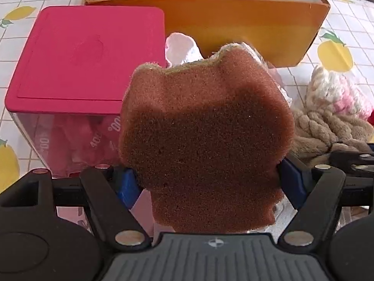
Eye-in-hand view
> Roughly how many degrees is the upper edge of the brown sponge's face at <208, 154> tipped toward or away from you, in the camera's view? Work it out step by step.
Normal (right, down, forward): x=0.00, y=0.57, z=-0.82
Result: Toward by 38°.
